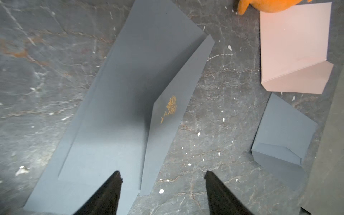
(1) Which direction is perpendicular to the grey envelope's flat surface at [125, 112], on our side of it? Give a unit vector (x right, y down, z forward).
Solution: [0.37, 0.15, -0.92]
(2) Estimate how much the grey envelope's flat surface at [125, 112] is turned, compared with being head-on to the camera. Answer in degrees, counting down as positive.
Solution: 11
